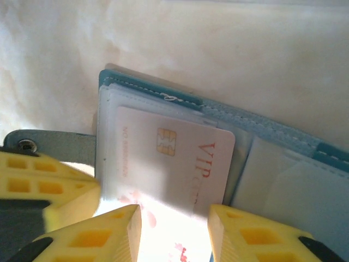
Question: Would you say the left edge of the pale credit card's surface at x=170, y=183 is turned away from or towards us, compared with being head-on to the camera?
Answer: away from us

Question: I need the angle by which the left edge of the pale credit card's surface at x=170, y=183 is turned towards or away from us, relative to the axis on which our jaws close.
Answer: 27 degrees away from us

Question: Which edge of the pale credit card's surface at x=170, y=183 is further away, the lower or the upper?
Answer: the lower edge

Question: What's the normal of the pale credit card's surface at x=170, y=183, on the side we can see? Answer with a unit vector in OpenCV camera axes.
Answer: [-0.46, 0.24, -0.86]

